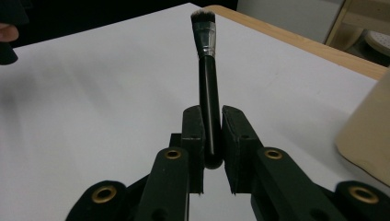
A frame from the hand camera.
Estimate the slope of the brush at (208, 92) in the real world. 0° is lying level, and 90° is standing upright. 14°
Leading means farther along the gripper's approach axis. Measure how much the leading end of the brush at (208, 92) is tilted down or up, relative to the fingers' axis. 41° up
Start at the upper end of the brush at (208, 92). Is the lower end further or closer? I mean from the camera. closer
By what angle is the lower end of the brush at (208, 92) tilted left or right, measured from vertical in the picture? 4° right
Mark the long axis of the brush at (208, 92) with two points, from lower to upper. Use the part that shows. (214, 168) and (202, 10)
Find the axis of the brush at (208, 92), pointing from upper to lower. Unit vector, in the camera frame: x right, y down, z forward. x=0.03, y=0.85, z=-0.52
